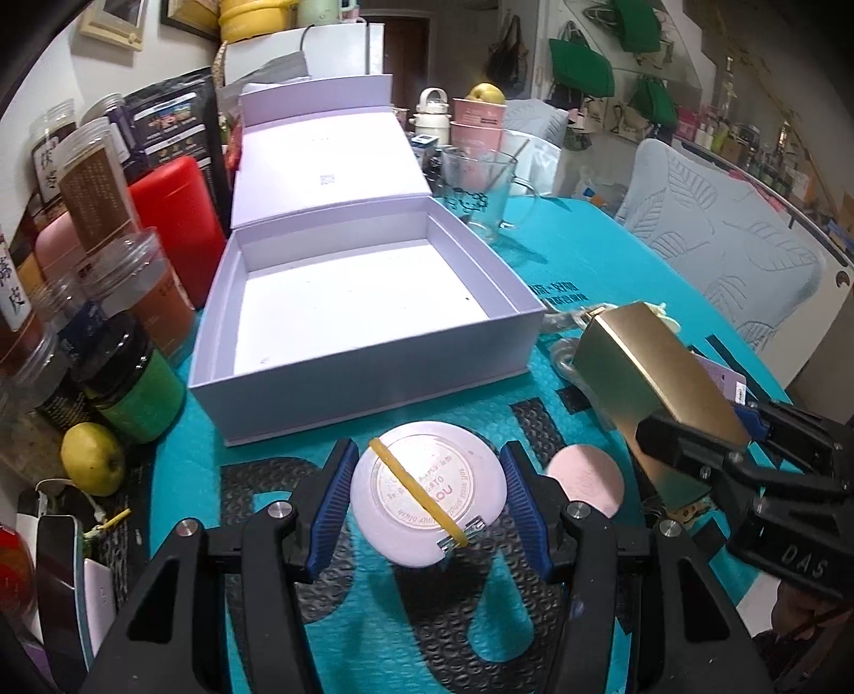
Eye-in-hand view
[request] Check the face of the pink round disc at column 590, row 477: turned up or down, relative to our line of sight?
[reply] up
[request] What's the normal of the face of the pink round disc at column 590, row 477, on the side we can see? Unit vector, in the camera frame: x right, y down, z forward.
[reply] [0.03, -0.71, -0.71]
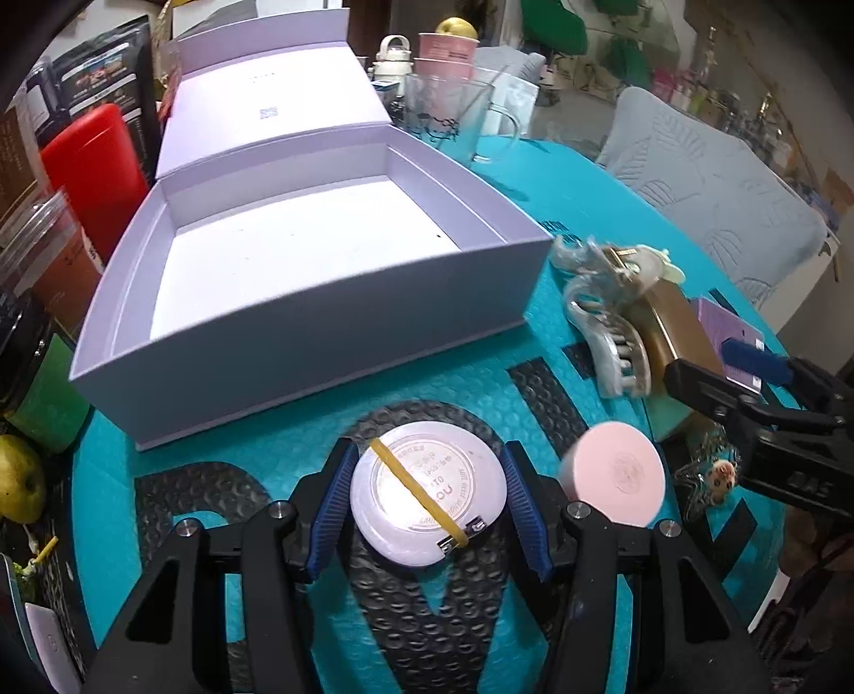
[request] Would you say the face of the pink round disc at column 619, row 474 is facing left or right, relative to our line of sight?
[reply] right
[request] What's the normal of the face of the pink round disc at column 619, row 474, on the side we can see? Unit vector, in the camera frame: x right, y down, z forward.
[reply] [0.08, -0.61, -0.79]
